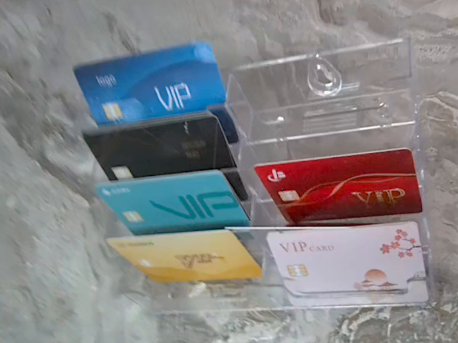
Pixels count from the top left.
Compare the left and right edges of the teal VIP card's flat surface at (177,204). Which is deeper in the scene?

The left edge.

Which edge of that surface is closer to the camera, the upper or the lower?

The upper edge.

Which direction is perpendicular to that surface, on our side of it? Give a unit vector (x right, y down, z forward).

(-0.31, 0.67, -0.67)

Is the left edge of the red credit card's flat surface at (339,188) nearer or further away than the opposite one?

Further away.

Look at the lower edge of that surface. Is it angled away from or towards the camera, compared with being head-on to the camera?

Away from the camera.

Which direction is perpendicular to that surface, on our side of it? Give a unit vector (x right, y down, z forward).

(-0.31, 0.61, -0.73)

